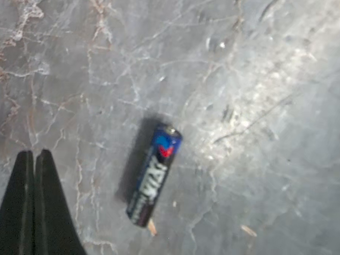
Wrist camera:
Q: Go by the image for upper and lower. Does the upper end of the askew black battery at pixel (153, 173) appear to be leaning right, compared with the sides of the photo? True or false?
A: True
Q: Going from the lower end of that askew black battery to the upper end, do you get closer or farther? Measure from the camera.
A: Closer
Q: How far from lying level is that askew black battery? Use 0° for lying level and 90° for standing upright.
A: 5 degrees
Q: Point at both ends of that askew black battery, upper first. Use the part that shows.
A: (171, 126) and (135, 224)
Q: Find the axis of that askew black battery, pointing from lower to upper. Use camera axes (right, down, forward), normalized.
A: [0.36, -0.82, -0.44]
